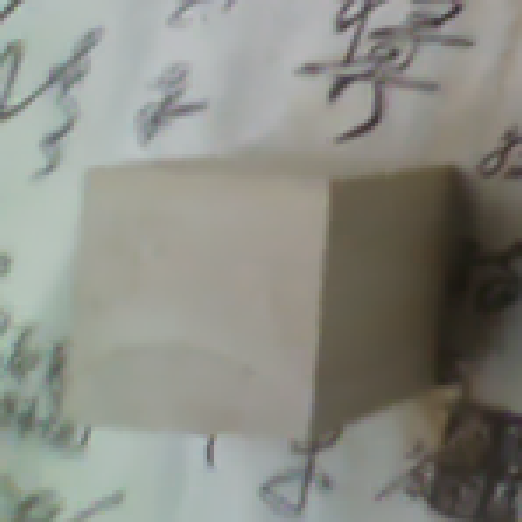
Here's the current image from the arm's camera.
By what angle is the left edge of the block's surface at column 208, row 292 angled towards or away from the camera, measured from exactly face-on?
32° away from the camera
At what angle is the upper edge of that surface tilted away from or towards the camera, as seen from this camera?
8° towards the camera
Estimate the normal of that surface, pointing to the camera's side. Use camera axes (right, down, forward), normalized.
[-0.50, 0.10, -0.86]
